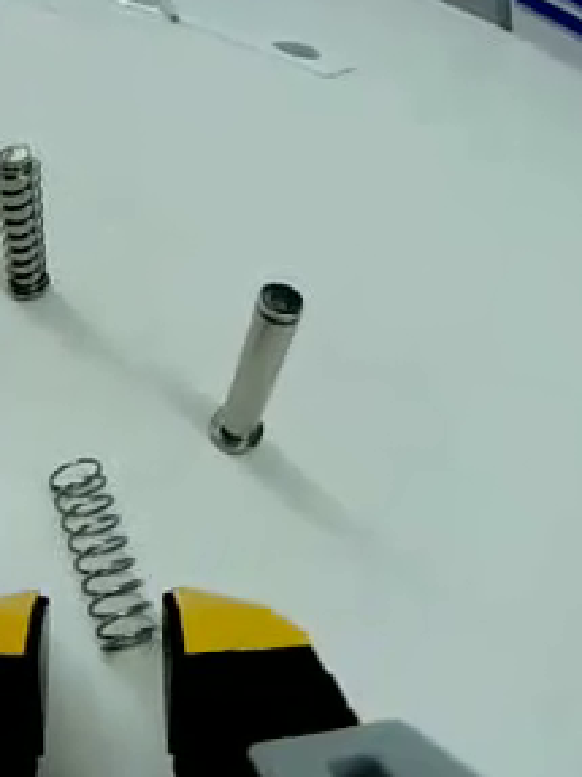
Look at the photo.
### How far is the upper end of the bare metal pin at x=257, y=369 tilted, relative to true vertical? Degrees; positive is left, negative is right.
0

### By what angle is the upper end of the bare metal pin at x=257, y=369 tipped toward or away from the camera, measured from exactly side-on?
Toward the camera by 50°

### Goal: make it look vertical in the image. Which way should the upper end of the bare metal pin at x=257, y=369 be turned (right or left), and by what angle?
Turn it left by 19°

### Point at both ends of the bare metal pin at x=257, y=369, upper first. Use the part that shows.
x=284, y=284 and x=228, y=453

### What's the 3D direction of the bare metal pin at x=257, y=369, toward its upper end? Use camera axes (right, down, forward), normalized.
(0.25, -0.60, -0.76)

